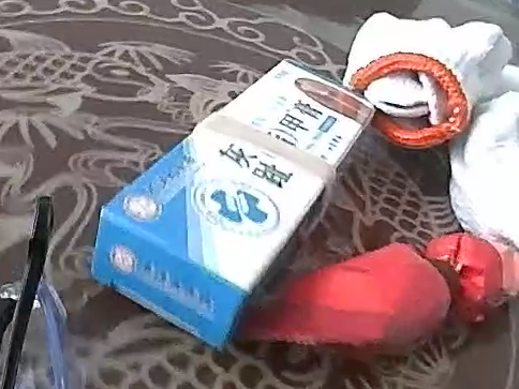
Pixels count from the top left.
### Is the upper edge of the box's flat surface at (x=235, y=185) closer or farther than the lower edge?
Farther

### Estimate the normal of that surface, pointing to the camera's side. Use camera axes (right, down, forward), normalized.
(0.31, -0.77, -0.56)

